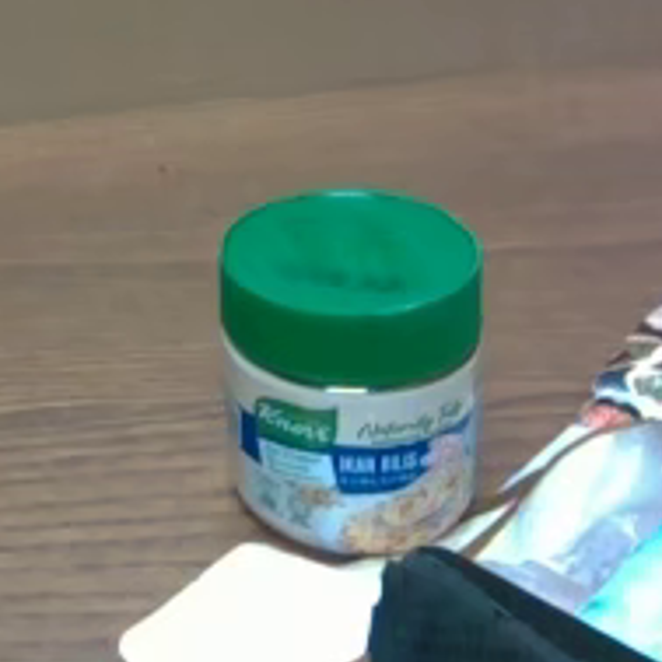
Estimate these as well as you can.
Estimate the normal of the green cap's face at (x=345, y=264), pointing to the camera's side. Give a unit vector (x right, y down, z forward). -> (-0.01, -0.78, -0.63)
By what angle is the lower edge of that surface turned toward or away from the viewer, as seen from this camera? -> 54° toward
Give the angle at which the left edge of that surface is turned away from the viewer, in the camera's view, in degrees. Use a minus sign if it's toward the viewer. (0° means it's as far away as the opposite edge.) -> 1
